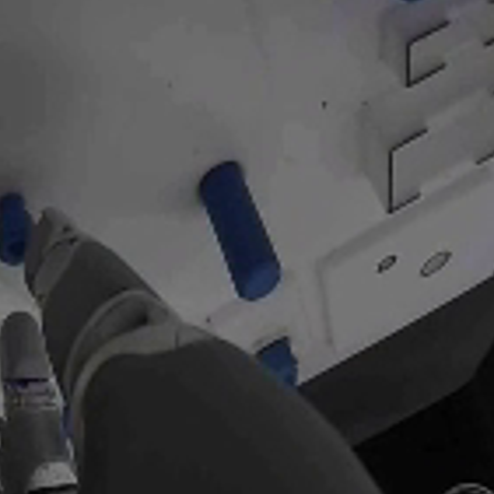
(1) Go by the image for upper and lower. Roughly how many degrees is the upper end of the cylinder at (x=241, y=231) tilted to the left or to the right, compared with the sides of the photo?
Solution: 21° left
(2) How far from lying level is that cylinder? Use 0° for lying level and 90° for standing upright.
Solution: 85°
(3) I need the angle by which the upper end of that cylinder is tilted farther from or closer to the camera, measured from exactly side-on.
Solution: 28° farther
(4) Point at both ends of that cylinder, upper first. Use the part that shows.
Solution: (x=216, y=168) and (x=264, y=295)
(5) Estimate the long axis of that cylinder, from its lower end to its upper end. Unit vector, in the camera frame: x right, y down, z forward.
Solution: (-0.38, -0.82, 0.43)
